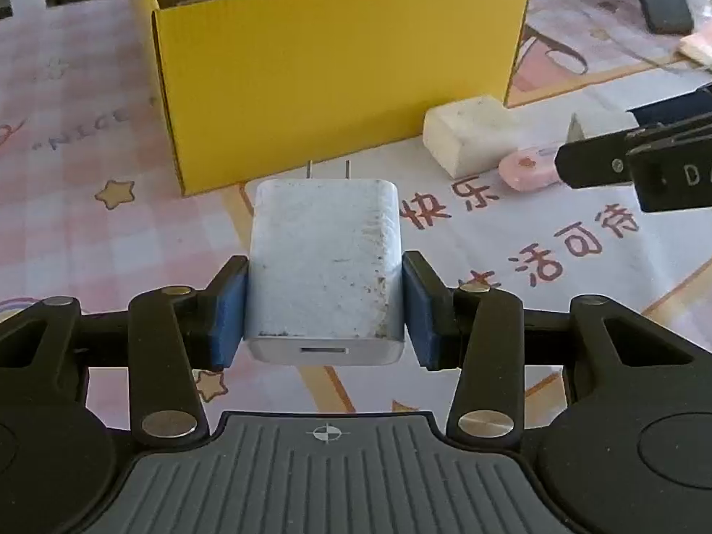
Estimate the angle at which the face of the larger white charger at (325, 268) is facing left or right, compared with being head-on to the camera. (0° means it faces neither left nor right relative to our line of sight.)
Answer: 3 degrees left
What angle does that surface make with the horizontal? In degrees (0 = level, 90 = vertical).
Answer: 15 degrees
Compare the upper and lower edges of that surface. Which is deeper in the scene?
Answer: Upper
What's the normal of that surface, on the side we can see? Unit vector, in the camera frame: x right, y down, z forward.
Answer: x=-0.01, y=-0.42, z=-0.91
